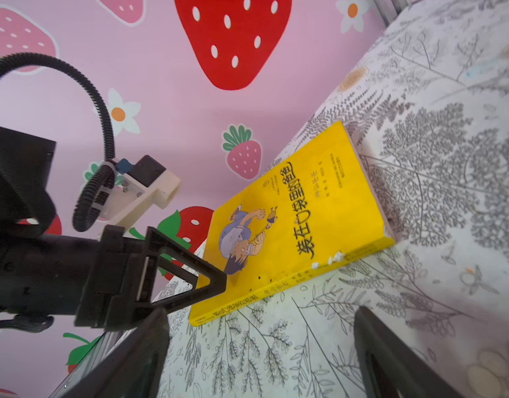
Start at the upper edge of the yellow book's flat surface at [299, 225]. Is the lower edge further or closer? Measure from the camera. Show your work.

Normal (right, down, forward): (-0.69, -0.55, -0.47)
Result: Closer

